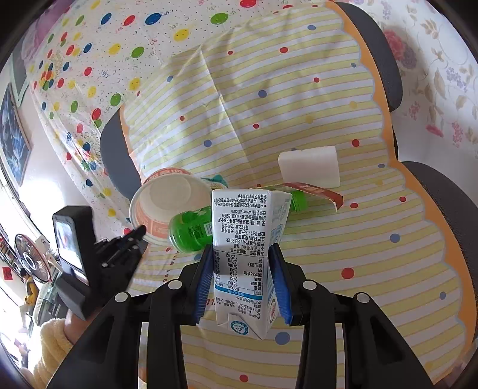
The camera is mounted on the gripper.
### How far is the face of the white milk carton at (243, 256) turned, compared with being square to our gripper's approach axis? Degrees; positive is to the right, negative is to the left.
-22

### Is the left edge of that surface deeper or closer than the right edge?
deeper

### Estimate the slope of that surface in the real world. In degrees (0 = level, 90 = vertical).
55 degrees

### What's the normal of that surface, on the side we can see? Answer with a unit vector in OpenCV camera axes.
[-0.38, 0.03, -0.92]

